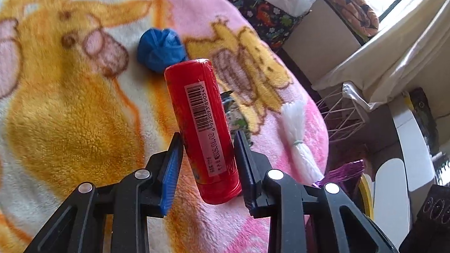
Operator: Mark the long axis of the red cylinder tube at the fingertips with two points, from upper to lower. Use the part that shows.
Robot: 184,61 and 224,203
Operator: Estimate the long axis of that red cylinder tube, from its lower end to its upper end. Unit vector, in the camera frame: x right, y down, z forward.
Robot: [-0.25, -0.95, -0.16]
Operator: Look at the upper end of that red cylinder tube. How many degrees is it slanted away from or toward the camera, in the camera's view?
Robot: 11 degrees toward the camera
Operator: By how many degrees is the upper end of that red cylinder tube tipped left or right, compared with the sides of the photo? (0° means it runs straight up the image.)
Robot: 16 degrees left
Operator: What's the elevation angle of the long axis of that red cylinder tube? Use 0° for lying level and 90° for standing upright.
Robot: 23 degrees
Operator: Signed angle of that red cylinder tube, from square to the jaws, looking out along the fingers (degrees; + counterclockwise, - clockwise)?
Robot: 16
